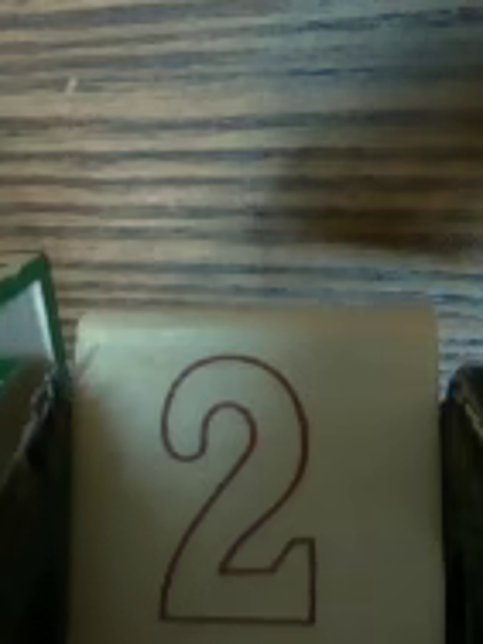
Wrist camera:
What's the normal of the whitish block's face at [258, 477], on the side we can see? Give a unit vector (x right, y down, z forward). x=-0.03, y=-0.13, z=-0.99
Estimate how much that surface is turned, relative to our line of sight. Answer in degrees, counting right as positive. -1
